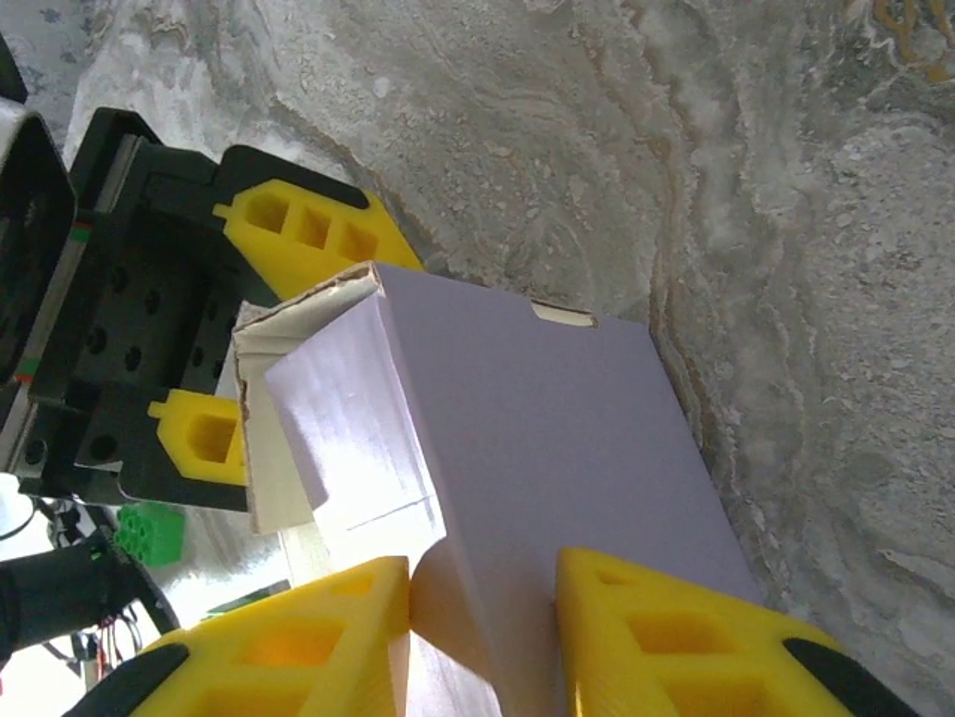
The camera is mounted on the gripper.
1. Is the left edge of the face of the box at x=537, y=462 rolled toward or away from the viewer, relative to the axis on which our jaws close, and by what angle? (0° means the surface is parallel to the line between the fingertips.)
Toward by 51 degrees.
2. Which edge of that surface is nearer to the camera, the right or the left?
Left.
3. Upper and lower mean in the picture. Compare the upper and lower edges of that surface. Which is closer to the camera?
Lower.
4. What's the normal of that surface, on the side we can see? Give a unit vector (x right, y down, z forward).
x=0.76, y=-0.39, z=-0.51
